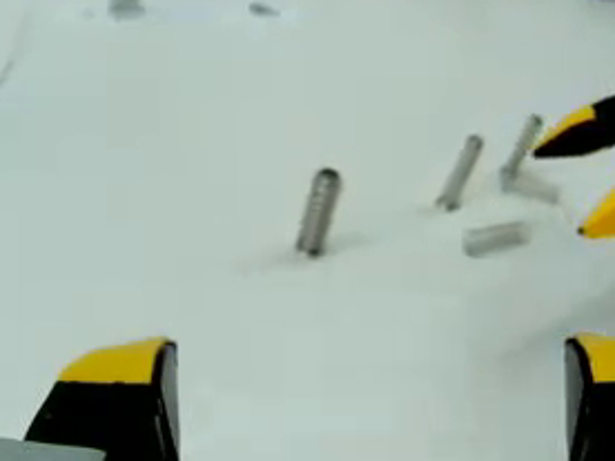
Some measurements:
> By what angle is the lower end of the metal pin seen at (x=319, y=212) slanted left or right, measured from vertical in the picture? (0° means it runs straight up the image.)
15 degrees left.
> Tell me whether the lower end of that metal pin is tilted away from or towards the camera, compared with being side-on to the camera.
Away.
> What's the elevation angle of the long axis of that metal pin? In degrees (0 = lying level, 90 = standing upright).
88 degrees.
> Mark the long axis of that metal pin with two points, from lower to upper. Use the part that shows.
(x=307, y=255) and (x=330, y=169)
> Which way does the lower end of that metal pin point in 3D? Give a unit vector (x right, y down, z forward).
x=-0.18, y=0.69, z=0.70
